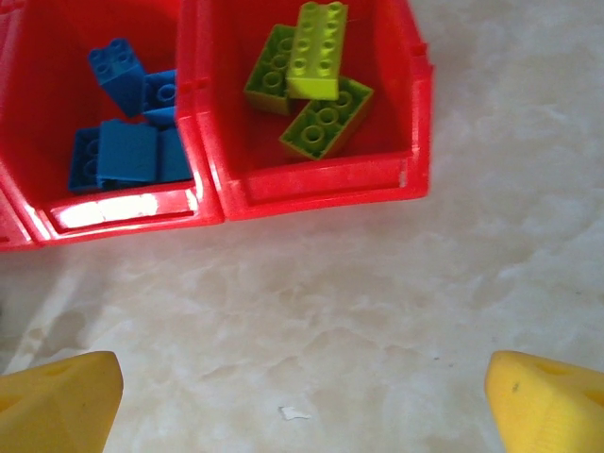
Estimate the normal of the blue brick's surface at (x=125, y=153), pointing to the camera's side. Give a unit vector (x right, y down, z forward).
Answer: [0.39, -0.32, -0.86]
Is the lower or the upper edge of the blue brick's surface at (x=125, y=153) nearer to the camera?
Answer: The lower edge.
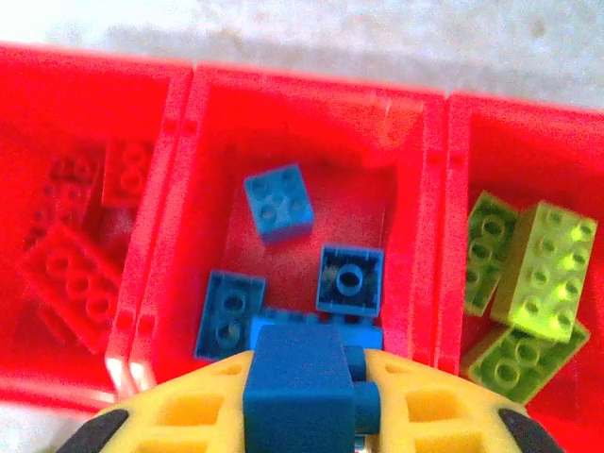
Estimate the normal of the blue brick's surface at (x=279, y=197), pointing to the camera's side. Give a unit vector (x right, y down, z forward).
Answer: [0.01, -0.21, -0.98]
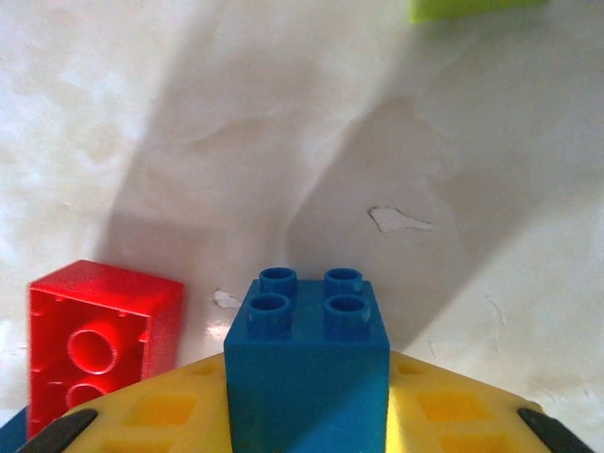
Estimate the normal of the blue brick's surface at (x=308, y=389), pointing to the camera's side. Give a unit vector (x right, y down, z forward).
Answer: [-0.06, 0.22, -0.97]
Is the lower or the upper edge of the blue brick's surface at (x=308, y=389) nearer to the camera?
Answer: The upper edge.
